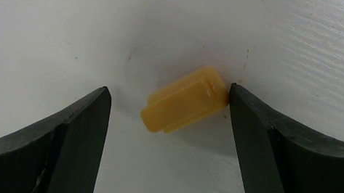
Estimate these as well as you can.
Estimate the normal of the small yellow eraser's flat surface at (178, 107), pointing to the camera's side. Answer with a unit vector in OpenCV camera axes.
x=-0.22, y=0.28, z=-0.94
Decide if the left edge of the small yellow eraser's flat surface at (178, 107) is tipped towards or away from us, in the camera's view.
away
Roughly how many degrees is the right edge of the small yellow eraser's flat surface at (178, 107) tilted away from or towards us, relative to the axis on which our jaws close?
towards by 11°
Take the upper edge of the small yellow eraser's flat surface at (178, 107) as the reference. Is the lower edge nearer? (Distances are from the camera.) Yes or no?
no
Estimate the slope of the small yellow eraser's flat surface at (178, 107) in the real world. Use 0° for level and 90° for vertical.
7°
